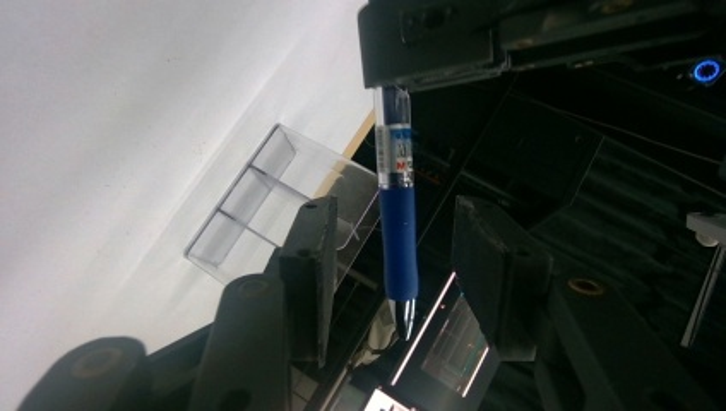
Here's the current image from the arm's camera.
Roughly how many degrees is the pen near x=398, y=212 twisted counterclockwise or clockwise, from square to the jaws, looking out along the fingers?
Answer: CCW by 5°.
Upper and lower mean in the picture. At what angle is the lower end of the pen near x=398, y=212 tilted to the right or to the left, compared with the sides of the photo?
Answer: Right by 3°.
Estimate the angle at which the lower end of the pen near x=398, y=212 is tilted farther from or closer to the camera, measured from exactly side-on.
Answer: Farther by 15°.
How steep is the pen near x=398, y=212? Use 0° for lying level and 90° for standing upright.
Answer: 29°.
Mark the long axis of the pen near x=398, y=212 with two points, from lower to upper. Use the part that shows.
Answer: x=404, y=339 and x=391, y=86
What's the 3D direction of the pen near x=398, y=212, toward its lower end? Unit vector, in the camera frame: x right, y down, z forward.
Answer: (0.07, 0.97, 0.21)
